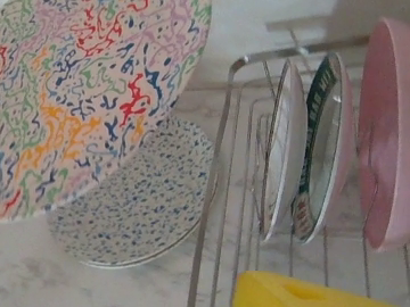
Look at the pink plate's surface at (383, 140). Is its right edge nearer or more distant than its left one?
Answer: nearer
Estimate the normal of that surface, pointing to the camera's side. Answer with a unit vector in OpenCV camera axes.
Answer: x=-0.99, y=-0.04, z=0.11
